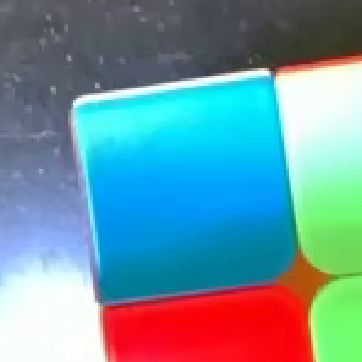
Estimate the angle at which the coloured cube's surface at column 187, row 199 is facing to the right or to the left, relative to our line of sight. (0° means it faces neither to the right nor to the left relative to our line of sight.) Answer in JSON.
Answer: {"direction": "left", "degrees": 11}
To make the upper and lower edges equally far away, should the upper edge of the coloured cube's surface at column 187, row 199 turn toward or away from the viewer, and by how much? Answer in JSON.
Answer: {"turn": "away", "degrees": 5}
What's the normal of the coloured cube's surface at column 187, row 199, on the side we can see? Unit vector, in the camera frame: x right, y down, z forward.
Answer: (-0.21, 0.07, -0.98)
